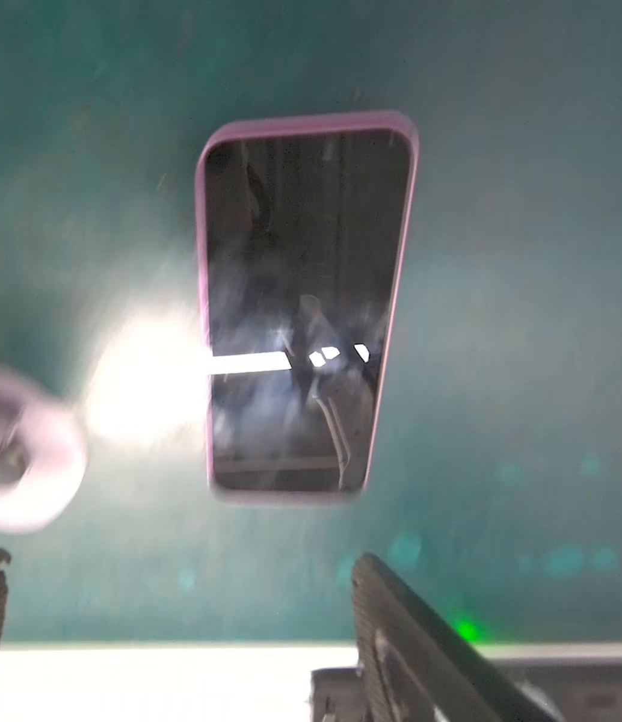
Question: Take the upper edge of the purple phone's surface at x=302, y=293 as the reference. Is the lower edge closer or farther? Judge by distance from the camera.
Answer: Farther.

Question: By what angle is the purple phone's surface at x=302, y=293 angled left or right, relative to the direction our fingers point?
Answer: Left by 5 degrees.

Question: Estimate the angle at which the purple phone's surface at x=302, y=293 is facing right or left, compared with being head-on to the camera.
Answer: Right by 12 degrees.

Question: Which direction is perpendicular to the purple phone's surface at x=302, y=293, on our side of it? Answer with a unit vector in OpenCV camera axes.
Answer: x=0.21, y=0.44, z=-0.87

